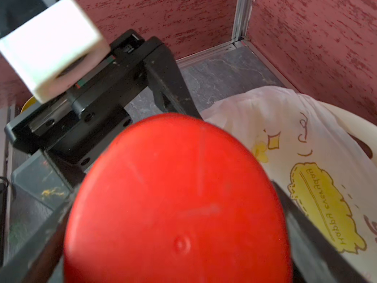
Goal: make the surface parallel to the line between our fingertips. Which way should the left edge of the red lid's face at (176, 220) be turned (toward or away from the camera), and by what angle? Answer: turn it 2° away from the camera
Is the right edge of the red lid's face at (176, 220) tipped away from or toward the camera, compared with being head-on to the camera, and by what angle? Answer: 2° away
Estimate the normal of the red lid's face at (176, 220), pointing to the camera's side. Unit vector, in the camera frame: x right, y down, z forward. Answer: x=0.09, y=-0.07, z=-0.99
